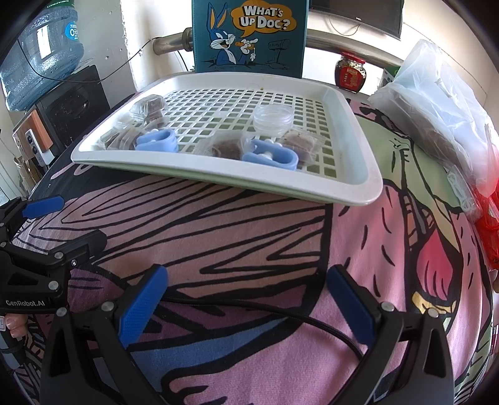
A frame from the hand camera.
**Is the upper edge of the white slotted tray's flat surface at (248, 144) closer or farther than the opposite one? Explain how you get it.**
Normal (right, down, forward): (0.03, -0.71, -0.71)
Result: Farther

